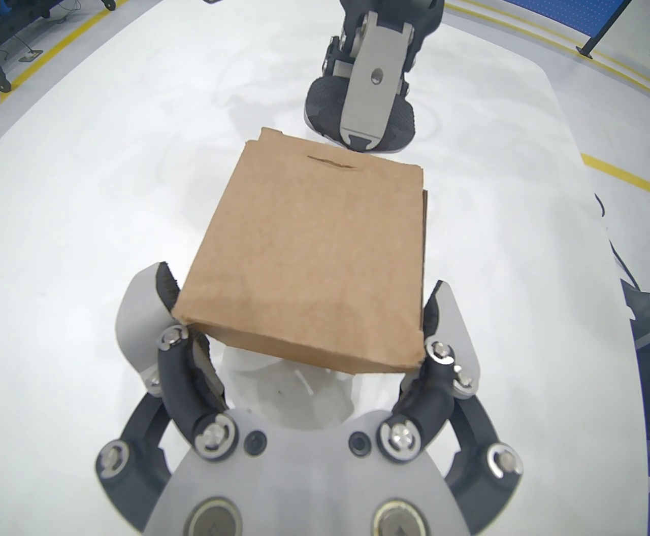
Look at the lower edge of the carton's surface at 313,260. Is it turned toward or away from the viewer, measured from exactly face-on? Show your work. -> Normal (right, down, forward): (0.14, -0.44, -0.89)
Result: Toward the viewer
